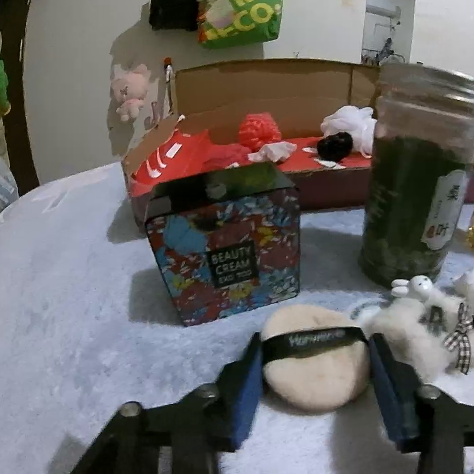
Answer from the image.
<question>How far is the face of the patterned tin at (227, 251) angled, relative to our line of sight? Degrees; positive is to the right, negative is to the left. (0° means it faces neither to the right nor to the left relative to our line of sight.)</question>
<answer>13</answer>
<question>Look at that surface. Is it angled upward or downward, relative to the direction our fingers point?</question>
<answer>downward</answer>
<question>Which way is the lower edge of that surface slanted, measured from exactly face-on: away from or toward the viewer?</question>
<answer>away from the viewer</answer>
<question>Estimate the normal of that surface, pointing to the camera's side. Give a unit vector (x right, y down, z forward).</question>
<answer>[0.21, 0.49, -0.85]</answer>
